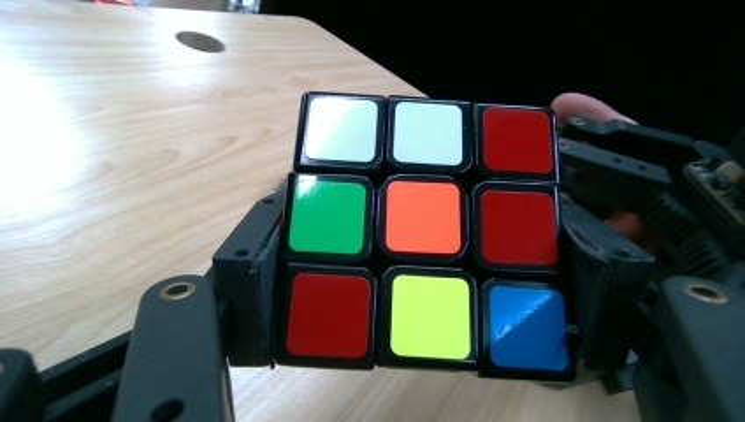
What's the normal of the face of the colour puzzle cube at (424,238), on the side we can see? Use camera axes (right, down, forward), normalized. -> [-0.07, -0.32, -0.95]
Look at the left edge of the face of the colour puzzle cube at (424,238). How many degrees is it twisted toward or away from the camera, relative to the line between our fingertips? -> 4° away
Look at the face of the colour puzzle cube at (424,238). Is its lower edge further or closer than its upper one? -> closer
